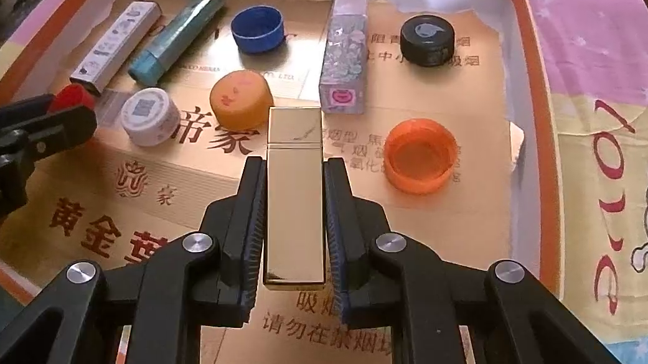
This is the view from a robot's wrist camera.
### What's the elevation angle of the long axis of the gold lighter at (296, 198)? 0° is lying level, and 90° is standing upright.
1°

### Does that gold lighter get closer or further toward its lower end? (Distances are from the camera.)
closer

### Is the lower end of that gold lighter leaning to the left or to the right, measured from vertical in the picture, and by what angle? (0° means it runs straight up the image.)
to the left by 1°

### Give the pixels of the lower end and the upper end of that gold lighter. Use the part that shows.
(295, 288) and (298, 107)

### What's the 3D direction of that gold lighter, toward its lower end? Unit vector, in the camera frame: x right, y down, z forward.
(0.02, 0.91, -0.42)

